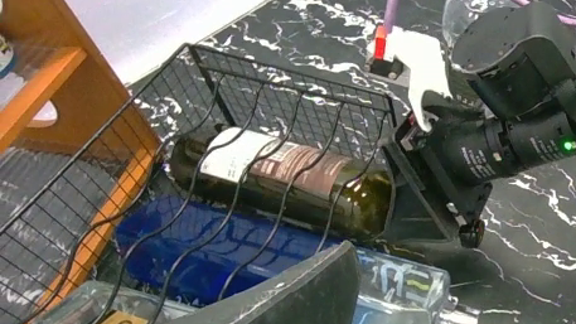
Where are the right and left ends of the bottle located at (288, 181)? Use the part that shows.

(389, 211) and (173, 146)

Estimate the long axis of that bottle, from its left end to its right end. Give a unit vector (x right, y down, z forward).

[0.85, 0.26, -0.46]

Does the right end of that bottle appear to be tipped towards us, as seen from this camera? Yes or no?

Yes.

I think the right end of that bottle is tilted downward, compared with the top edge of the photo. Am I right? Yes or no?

Yes.

